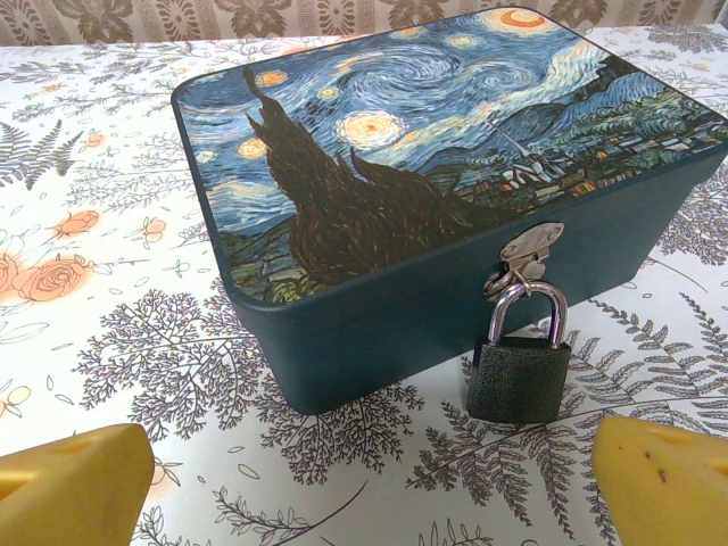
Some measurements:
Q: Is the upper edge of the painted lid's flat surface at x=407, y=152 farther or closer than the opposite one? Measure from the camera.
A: farther
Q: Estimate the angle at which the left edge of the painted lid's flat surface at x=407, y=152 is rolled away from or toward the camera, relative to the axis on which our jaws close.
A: away by 1 degree
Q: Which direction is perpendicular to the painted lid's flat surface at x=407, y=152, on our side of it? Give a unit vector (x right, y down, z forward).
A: (-0.04, -0.62, -0.79)
